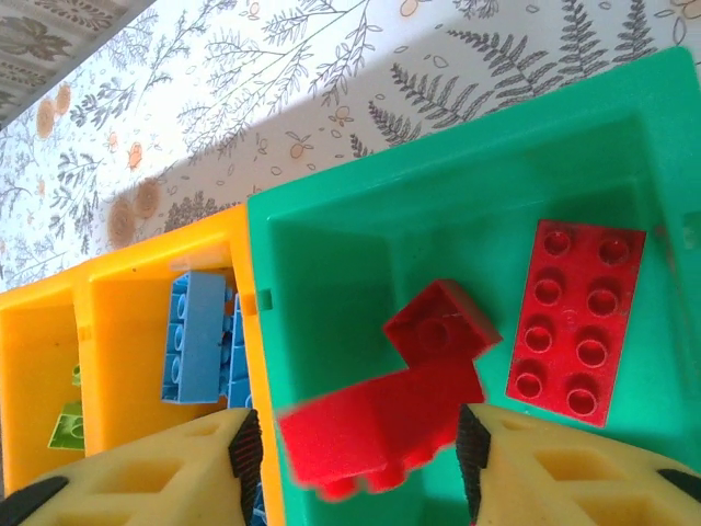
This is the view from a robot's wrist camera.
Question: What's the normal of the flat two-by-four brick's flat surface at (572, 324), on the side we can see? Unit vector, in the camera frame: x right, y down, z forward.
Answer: x=-0.57, y=0.00, z=-0.82

